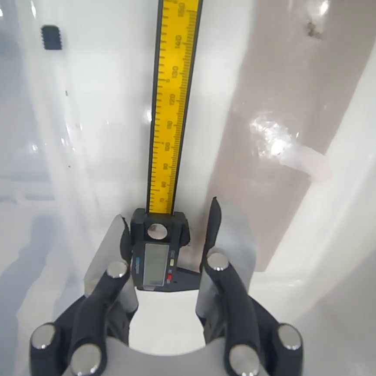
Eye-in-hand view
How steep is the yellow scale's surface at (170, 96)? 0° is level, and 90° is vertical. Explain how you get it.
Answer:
Normal (right, down, forward): (0.08, 0.47, -0.88)
Up: (0.11, 0.46, -0.88)
Result: 2 degrees
